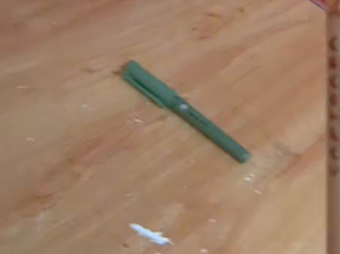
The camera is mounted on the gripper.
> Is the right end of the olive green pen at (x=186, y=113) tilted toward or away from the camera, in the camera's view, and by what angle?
21° toward
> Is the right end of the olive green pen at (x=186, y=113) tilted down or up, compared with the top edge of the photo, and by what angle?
36° down
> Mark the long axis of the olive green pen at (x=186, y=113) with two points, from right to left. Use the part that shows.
(x=248, y=158) and (x=123, y=66)
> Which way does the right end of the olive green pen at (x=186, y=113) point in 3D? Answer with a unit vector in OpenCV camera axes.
(0.75, 0.55, -0.36)
